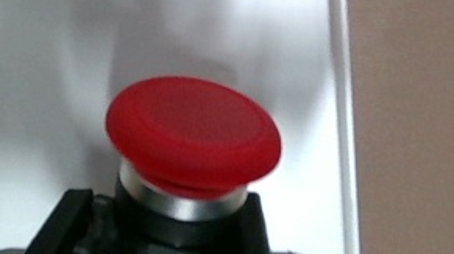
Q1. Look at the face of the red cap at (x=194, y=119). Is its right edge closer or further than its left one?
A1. Further

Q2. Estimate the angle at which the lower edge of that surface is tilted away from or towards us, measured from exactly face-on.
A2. 53 degrees towards

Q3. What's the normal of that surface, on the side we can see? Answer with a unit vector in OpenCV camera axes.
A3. (0.22, -0.78, -0.59)

